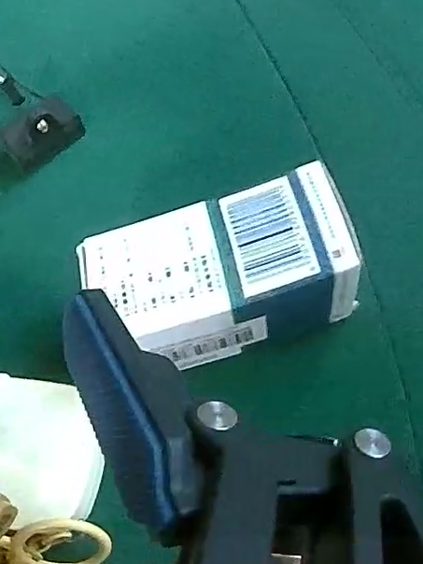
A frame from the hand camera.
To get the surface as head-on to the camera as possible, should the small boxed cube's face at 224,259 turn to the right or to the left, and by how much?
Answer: turn it 8° to the right
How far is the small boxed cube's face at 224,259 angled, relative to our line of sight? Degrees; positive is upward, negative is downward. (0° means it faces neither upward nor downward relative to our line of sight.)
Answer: 27
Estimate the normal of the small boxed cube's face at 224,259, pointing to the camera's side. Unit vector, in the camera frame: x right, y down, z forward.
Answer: [-0.14, -0.42, -0.90]
